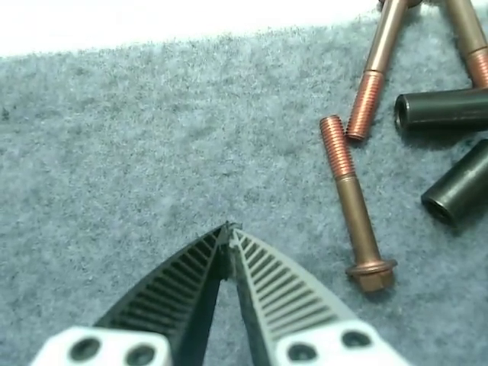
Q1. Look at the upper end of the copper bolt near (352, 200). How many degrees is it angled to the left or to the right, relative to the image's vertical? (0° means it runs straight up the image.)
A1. Left by 15 deg

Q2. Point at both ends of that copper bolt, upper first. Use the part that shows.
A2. (329, 116) and (377, 290)

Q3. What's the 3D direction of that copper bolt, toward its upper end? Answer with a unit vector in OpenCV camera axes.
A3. [-0.20, -0.96, 0.21]

